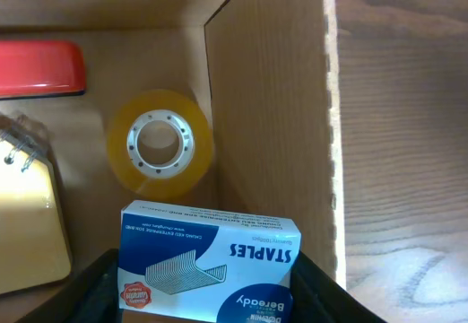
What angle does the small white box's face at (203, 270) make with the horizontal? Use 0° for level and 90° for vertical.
20°
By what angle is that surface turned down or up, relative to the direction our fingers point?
20° up
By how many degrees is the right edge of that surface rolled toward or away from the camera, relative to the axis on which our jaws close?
3° toward
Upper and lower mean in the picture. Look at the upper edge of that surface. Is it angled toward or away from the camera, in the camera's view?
toward
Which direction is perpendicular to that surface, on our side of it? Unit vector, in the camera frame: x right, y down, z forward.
(0.07, 0.11, -0.99)
